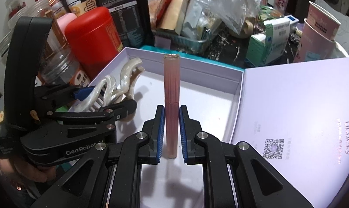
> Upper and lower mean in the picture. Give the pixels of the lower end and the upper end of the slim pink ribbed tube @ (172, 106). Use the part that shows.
(172, 158) and (171, 54)
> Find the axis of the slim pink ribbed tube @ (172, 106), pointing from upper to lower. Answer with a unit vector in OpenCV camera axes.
[0.01, 0.83, 0.56]
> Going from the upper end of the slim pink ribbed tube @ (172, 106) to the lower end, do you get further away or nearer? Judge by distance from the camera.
further away
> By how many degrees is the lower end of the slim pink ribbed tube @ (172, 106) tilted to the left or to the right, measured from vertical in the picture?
1 degree right
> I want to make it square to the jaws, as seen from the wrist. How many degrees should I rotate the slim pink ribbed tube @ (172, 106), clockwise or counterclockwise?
turn it 1 degree CW
